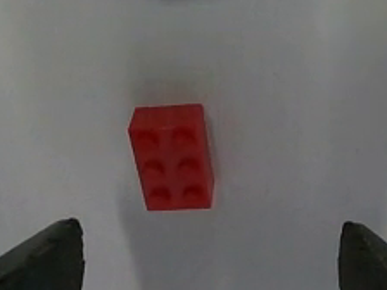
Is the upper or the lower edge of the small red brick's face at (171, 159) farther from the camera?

The lower edge

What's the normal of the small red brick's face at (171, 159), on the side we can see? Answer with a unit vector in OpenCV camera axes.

[0.03, 0.50, -0.86]

